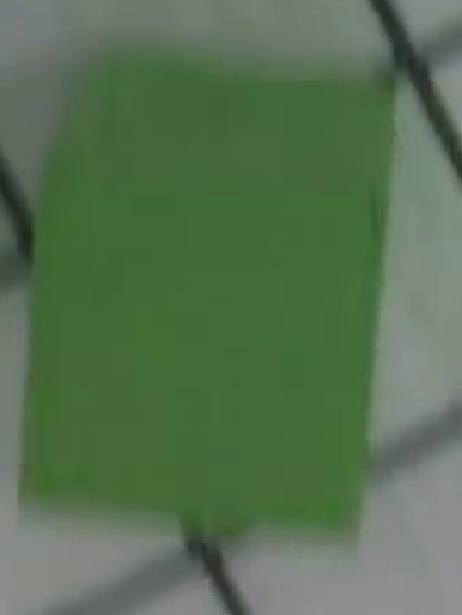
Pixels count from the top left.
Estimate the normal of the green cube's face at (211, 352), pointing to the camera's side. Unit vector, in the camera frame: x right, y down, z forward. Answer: (-0.08, 0.38, -0.92)
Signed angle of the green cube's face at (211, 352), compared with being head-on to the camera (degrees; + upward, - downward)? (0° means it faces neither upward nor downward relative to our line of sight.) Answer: -24
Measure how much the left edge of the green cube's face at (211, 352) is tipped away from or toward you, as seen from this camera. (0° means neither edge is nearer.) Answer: away by 6 degrees
